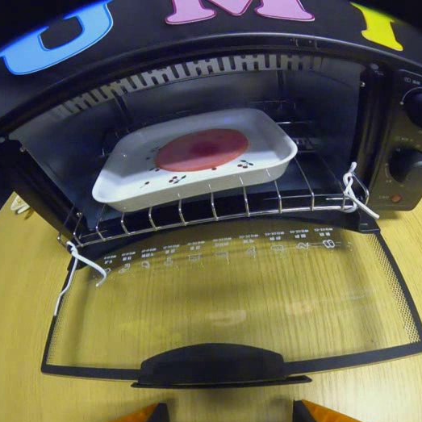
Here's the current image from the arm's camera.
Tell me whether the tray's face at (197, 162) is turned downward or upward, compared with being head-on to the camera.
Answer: Up
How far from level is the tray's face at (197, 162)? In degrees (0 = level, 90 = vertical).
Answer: 1°
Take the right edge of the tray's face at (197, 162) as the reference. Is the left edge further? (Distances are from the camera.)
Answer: Yes
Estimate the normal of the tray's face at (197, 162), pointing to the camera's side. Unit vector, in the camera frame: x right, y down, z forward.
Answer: x=-0.22, y=-0.68, z=-0.70
